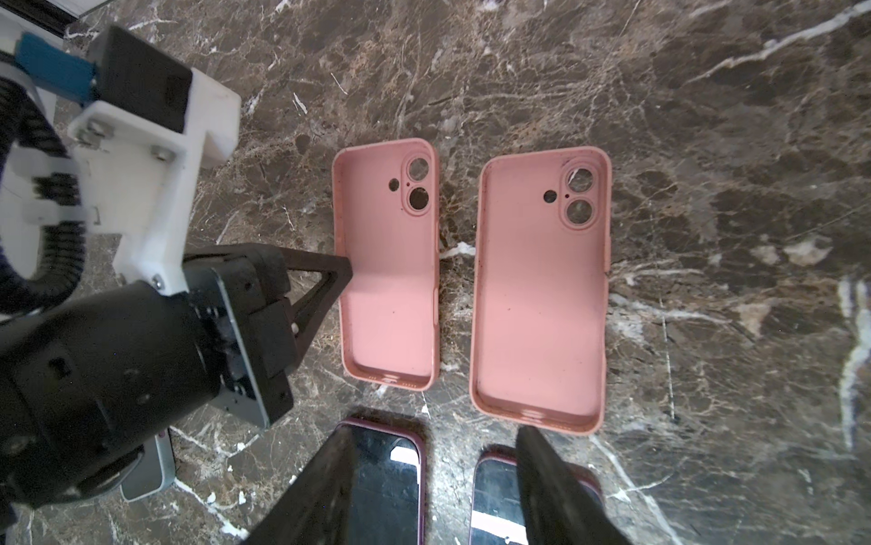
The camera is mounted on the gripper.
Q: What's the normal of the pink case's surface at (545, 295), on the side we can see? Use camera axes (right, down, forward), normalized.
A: x=-0.36, y=-0.06, z=-0.93
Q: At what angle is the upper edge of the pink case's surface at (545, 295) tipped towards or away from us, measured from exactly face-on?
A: 0°.
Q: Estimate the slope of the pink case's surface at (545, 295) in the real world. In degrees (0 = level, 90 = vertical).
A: 0°.
